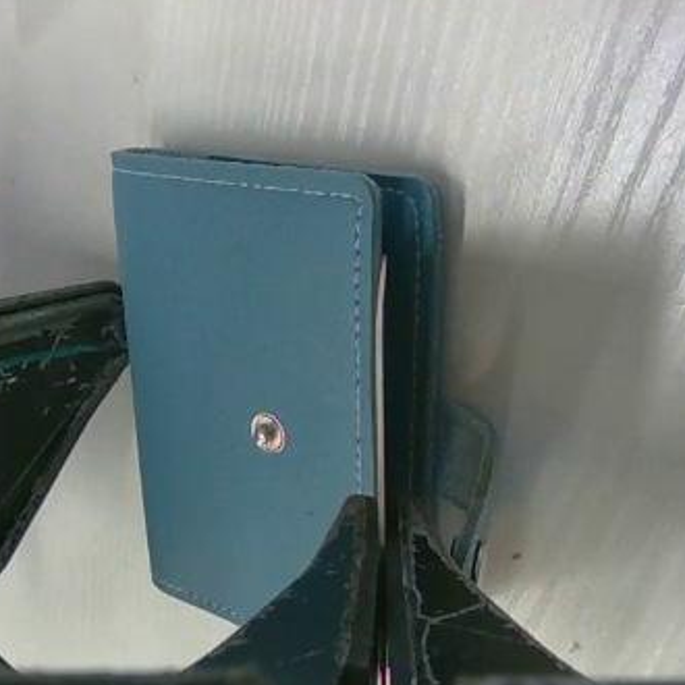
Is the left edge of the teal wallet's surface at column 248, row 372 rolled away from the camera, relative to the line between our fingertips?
Yes.
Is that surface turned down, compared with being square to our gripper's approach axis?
No.
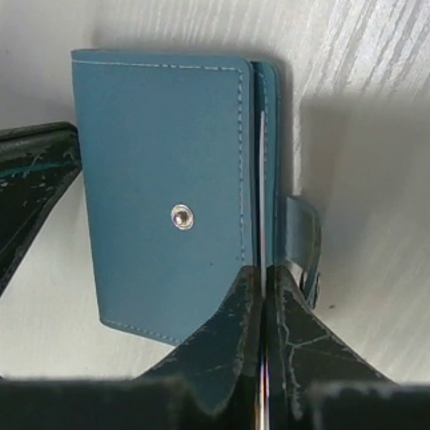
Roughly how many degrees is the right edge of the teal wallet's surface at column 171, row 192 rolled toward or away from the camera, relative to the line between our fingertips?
28 deg toward the camera.
